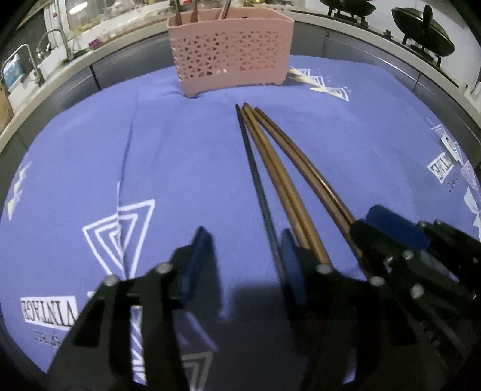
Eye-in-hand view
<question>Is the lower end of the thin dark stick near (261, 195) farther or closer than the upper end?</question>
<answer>Closer</answer>
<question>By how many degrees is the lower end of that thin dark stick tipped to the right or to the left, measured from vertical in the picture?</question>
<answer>Right by 15°</answer>
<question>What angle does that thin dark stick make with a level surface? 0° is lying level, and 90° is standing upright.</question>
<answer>0°</answer>
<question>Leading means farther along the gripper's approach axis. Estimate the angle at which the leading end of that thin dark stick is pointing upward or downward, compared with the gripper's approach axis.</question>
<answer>Up by 44°</answer>
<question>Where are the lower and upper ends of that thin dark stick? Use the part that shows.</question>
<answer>(283, 285) and (235, 104)</answer>
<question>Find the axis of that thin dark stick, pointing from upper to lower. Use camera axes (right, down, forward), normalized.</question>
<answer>[0.17, 0.86, -0.49]</answer>
